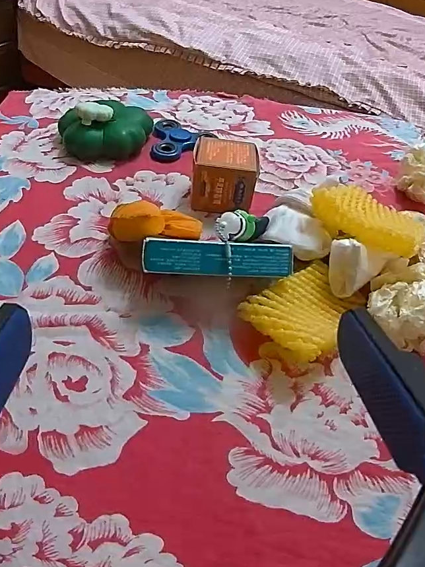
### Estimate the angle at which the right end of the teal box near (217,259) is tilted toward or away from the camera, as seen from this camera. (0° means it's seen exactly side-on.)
away by 7 degrees

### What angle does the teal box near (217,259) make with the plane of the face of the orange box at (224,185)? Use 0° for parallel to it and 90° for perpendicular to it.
7 degrees

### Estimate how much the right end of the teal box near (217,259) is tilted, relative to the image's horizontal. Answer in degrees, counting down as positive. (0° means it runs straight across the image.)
2

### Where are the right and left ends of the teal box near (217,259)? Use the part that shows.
(293,261) and (142,256)

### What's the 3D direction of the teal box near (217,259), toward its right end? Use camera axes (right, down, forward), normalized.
(0.99, 0.03, 0.11)

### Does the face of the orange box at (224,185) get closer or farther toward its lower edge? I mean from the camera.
farther

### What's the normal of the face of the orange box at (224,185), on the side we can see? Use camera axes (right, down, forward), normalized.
(-0.06, 0.72, -0.69)

